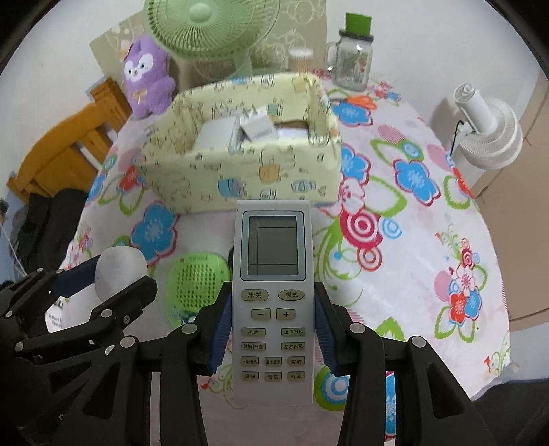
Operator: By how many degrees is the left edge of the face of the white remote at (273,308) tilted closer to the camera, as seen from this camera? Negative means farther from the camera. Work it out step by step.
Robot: Normal (right, down, forward): (-0.01, -0.37, -0.93)
Result: 0
